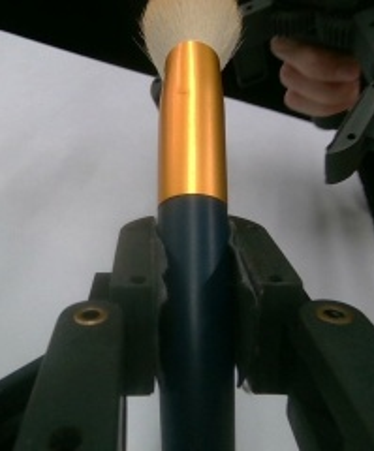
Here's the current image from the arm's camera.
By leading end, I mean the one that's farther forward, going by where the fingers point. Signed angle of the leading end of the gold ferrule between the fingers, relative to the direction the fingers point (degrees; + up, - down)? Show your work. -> Ends: upper (196, 41); lower (190, 202)
Axis, lower to upper (right, down, forward): (0.04, -0.90, 0.43)
Fingers: (-0.08, -0.30, 0.95)
Result: 47
